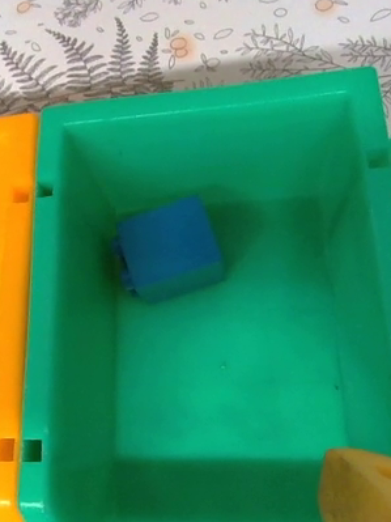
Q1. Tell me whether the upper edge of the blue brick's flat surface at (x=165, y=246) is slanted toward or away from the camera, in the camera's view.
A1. Away

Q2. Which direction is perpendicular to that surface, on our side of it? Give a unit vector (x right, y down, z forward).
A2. [-0.09, -0.28, -0.96]

